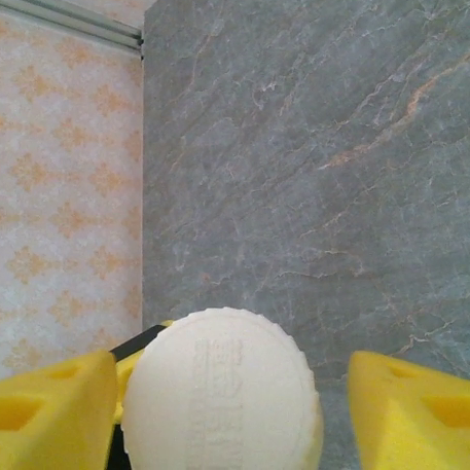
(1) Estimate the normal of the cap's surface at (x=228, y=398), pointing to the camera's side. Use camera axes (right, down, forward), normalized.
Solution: (-0.10, -0.49, -0.86)
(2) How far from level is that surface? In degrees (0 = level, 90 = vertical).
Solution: 50 deg
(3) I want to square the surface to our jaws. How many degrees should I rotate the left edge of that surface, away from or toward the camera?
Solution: turn it 6 deg toward the camera
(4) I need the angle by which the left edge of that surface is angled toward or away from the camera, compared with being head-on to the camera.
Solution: 7 deg away
